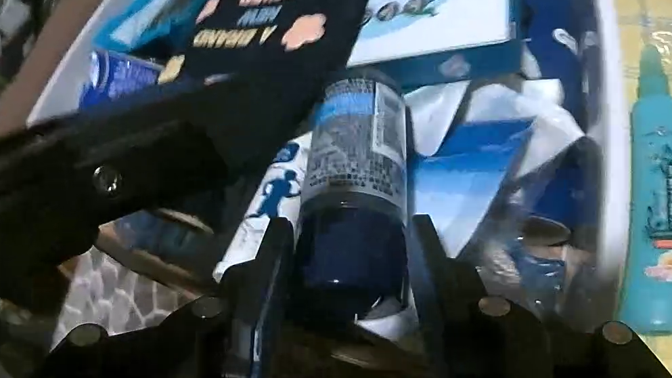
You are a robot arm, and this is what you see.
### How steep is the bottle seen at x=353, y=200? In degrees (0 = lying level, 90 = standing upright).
12 degrees.

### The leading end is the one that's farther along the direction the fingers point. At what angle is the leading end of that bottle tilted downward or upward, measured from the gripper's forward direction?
29 degrees up.

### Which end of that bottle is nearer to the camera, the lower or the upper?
Lower.

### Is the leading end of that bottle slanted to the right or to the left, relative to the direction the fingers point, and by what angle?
4 degrees right.

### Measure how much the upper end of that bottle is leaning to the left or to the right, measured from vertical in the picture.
3 degrees right.

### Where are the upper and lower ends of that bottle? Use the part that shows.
x=361, y=68 and x=345, y=332

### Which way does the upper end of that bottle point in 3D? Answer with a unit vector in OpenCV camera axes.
(0.08, -0.80, 0.59)

